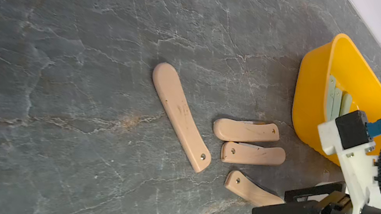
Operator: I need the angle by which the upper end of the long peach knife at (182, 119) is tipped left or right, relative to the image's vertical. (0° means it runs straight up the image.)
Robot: 22 deg left.
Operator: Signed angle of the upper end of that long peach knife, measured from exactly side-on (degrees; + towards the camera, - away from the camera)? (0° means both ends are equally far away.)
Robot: 7
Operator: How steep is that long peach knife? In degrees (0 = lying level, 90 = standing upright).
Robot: 2 deg.
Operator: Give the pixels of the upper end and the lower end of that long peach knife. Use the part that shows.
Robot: (159, 63) and (202, 170)
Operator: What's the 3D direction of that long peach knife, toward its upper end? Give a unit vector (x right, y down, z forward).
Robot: x=-0.35, y=-0.93, z=-0.10
